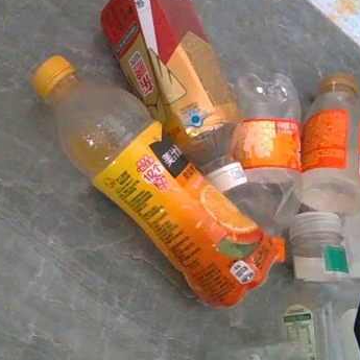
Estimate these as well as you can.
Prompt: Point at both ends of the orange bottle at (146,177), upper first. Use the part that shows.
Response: (42,64) and (253,292)

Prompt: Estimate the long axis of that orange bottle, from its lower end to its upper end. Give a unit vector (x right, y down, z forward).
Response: (-0.68, -0.73, -0.02)

